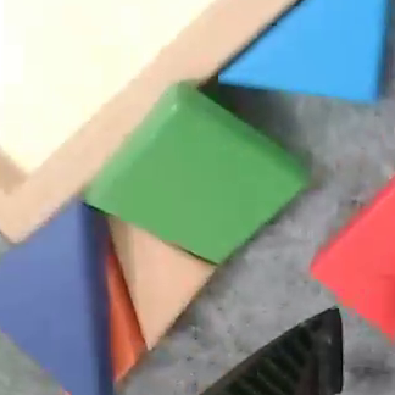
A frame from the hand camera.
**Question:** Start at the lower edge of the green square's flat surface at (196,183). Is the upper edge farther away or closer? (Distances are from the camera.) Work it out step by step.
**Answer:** Normal (right, down, forward): [-0.06, 0.59, -0.81]
Result: closer

